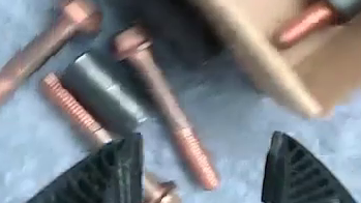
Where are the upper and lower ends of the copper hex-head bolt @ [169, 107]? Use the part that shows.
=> [125, 30] and [214, 188]
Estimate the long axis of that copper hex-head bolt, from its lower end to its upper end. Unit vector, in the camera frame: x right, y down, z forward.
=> x=-0.47, y=-0.84, z=-0.27
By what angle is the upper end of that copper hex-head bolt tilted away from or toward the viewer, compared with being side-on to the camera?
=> 17 deg toward the viewer
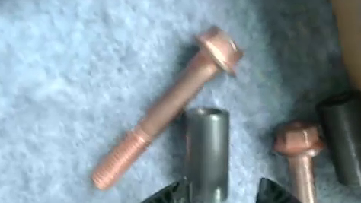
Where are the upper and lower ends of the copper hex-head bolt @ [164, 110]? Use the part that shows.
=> [230, 38] and [94, 185]
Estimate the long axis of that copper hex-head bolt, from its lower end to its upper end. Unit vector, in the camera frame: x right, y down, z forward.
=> x=0.66, y=-0.72, z=-0.23
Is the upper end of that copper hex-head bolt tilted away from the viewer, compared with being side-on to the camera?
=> no
